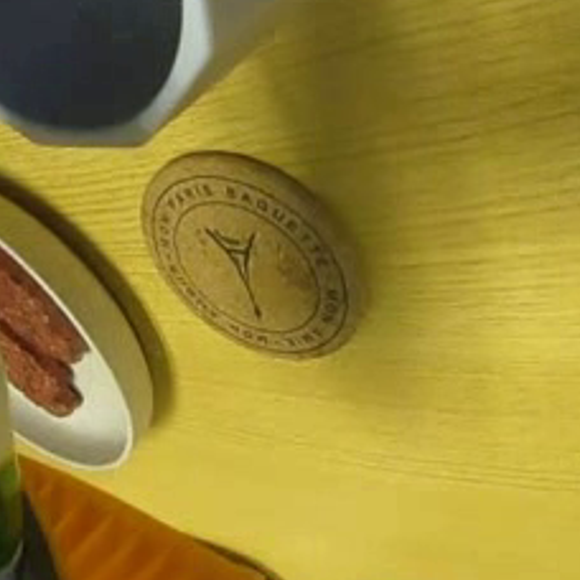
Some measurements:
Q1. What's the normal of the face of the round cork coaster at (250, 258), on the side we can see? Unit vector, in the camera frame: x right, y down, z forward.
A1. x=-0.51, y=0.59, z=-0.62

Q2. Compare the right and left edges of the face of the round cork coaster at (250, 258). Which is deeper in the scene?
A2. left

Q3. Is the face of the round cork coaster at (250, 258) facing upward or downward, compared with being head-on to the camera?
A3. down

